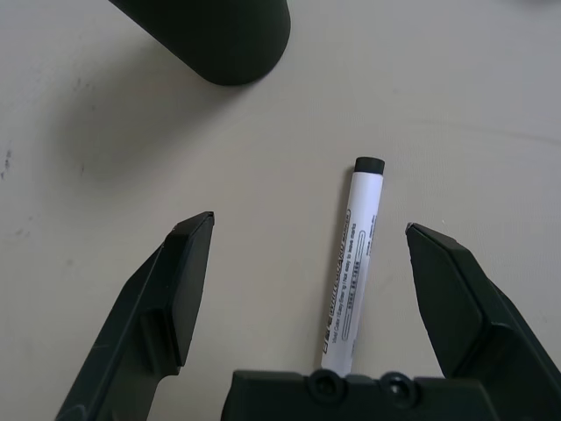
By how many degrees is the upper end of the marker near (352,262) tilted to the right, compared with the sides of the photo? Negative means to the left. 10
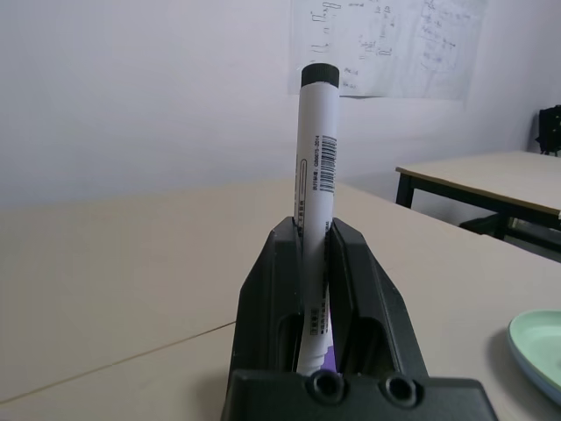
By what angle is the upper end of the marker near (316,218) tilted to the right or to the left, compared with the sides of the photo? 1 deg right.
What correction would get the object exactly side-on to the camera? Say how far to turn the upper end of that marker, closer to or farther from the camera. Turn it 1 deg farther from the camera.
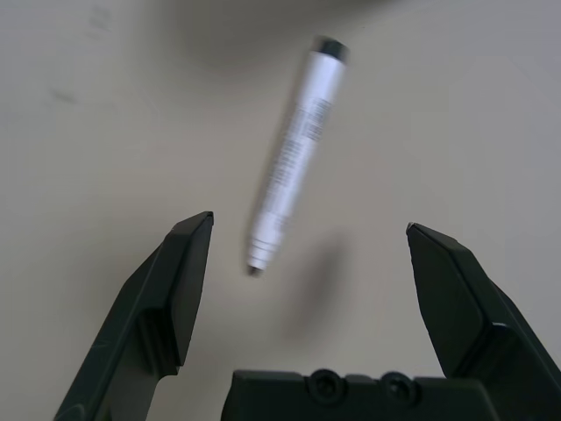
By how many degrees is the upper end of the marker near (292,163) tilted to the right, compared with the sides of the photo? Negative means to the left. 20
